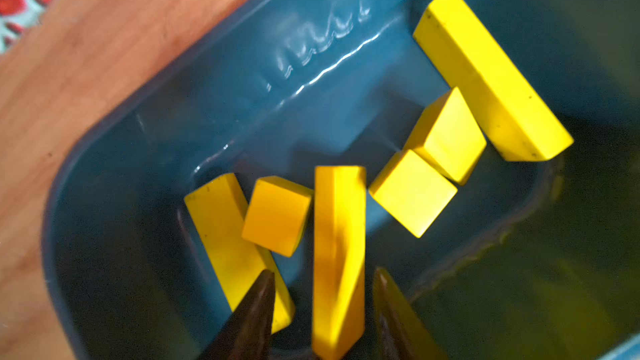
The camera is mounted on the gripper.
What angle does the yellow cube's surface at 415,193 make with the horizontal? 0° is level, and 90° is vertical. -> 2 degrees
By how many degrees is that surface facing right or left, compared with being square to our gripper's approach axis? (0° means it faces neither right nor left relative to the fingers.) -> 7 degrees left
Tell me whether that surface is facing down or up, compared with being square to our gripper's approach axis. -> Up
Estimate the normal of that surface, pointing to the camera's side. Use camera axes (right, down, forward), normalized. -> [-0.12, 0.09, -0.99]
